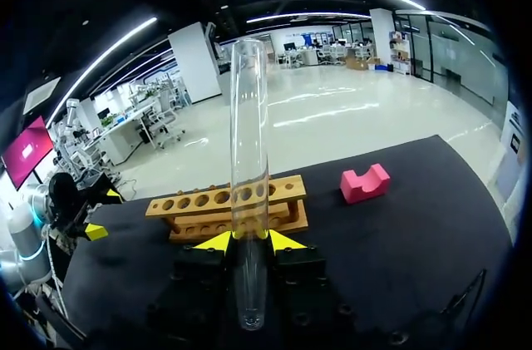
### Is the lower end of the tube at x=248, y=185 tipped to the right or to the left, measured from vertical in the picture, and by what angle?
0°.

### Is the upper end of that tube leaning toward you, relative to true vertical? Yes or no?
No.

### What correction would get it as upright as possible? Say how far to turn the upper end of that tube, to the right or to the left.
Turn it to the left by 24°.

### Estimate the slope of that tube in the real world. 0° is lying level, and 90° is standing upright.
52°.

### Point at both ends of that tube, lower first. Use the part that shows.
x=251, y=329 and x=249, y=39

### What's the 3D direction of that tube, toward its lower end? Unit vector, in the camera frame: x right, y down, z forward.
(0.00, 1.00, 0.07)

